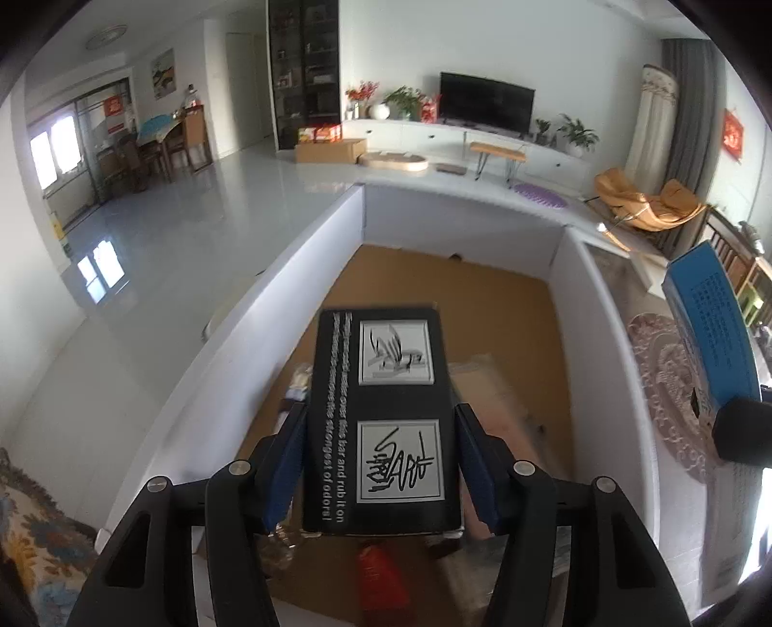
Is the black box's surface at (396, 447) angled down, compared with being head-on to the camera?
nope
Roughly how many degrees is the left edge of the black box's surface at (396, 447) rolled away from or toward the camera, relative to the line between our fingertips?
away from the camera by 5°
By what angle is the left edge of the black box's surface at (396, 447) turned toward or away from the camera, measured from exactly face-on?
away from the camera by 1°
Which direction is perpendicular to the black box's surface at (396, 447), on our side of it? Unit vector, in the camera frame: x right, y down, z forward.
[-0.06, -0.60, -0.80]
